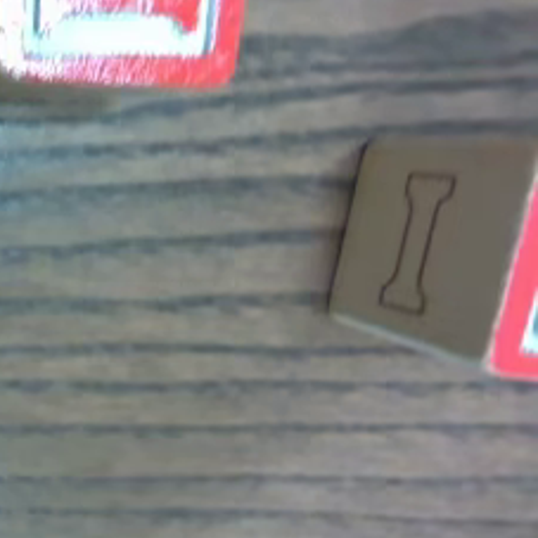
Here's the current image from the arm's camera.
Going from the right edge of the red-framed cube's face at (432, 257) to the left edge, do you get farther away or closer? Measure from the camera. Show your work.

Normal (right, down, forward): (-0.85, -0.10, -0.52)
Result: Farther away.

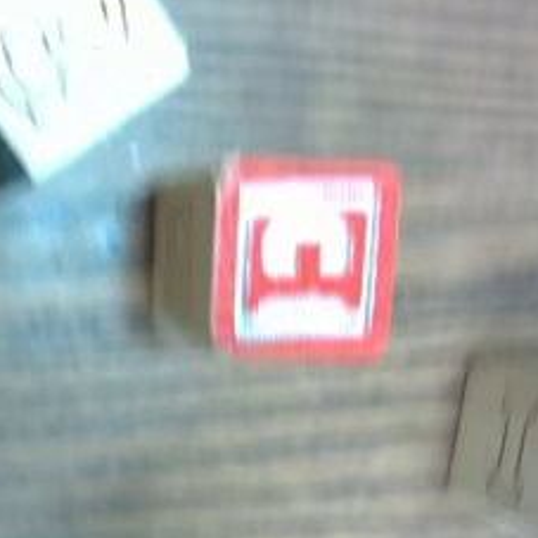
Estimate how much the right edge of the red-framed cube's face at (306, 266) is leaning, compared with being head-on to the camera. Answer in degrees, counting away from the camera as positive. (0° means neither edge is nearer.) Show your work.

Normal (right, down, forward): (0.42, 0.04, -0.90)
Result: 28

